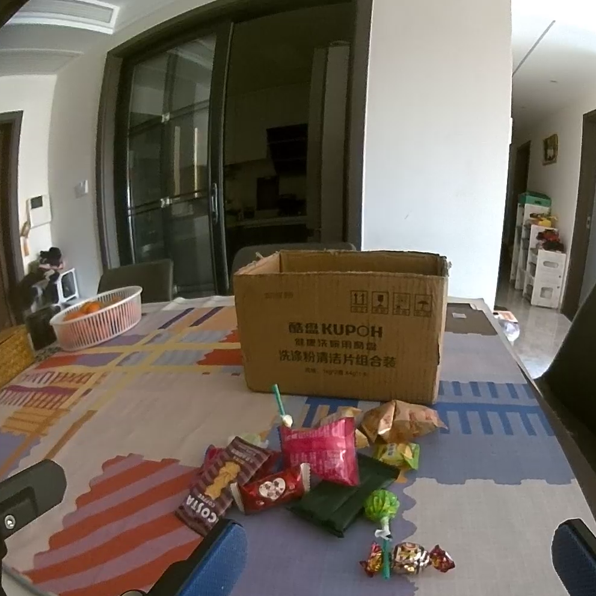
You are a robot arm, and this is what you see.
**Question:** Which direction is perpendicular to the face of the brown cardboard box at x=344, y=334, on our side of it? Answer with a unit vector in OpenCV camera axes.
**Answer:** (-0.34, 0.30, -0.89)

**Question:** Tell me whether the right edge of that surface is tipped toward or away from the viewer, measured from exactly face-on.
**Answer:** toward

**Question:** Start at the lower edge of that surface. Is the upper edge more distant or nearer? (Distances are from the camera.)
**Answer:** nearer

